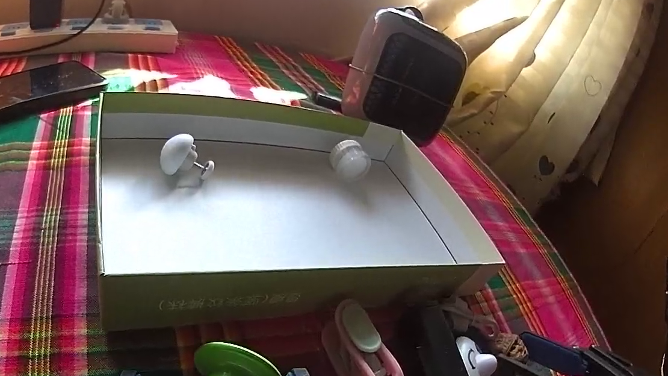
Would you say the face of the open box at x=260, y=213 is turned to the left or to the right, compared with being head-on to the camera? right
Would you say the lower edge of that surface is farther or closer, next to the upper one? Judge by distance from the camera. closer
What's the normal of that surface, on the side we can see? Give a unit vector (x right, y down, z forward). x=0.42, y=-0.75, z=-0.51
